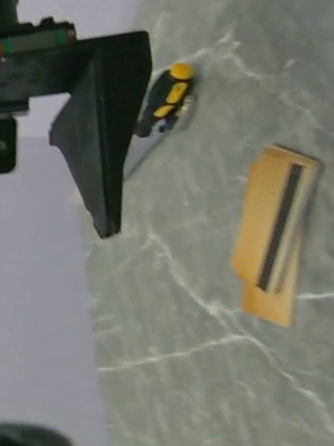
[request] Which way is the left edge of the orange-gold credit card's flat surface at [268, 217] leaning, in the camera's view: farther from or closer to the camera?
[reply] farther from the camera
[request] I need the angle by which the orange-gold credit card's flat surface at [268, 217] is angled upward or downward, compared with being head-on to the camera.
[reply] upward by 7 degrees
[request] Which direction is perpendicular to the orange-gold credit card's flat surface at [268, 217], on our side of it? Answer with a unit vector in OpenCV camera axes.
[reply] x=-0.93, y=-0.05, z=-0.37
